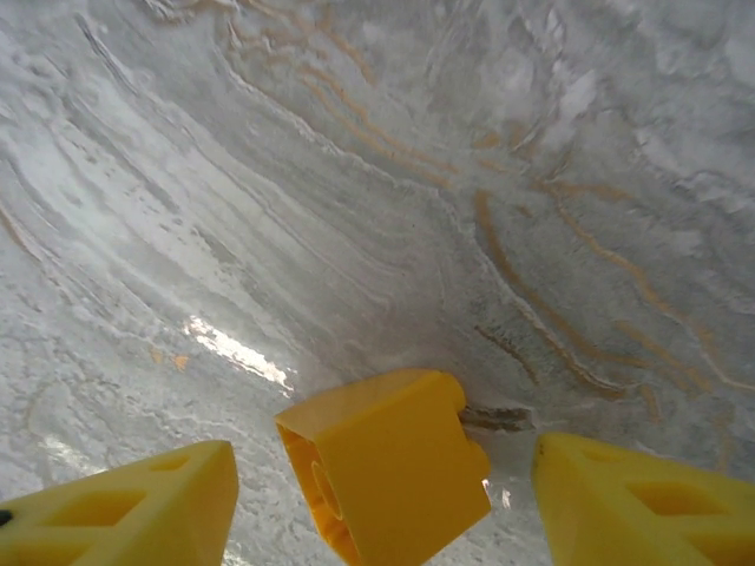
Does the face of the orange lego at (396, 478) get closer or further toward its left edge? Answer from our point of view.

Closer

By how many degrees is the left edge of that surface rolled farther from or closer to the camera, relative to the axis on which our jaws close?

Closer by 20°

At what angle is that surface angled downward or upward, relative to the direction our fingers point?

Up by 29°

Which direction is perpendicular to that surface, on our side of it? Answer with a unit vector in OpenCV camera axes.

x=0.33, y=-0.08, z=-0.94

